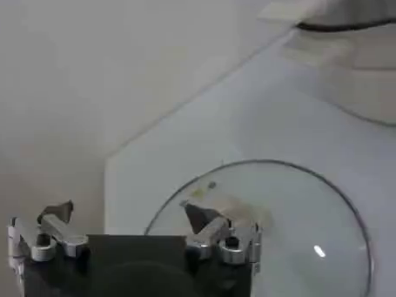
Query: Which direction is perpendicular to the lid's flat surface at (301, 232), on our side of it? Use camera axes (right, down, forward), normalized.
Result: [-0.48, -0.67, -0.57]
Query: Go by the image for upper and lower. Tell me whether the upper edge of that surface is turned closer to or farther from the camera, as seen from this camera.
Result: Farther from the camera.
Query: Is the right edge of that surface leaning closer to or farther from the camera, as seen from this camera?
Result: Closer to the camera.
